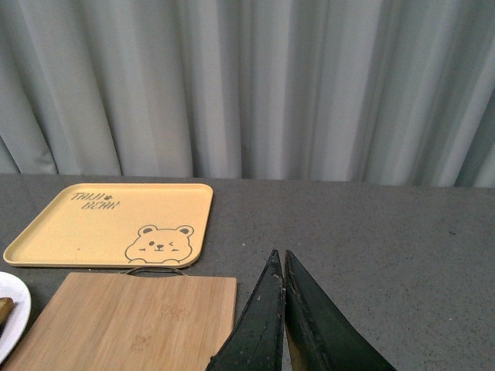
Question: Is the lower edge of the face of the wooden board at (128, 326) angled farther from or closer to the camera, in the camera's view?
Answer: closer to the camera

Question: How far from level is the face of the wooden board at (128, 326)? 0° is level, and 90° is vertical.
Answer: 1 degree

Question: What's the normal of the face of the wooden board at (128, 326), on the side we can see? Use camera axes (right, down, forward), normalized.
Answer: (-0.02, -0.85, -0.53)

